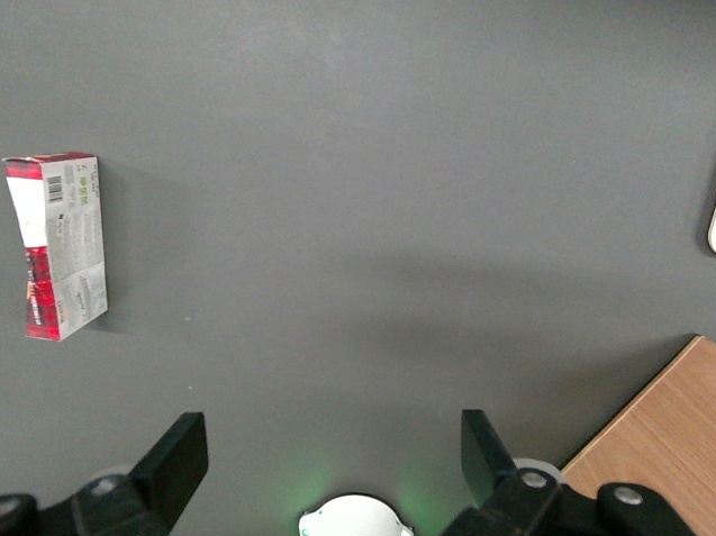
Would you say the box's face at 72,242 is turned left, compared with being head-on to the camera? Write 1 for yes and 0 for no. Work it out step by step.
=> Normal (right, down, forward): x=0.99, y=0.13, z=-0.03
Result: 0
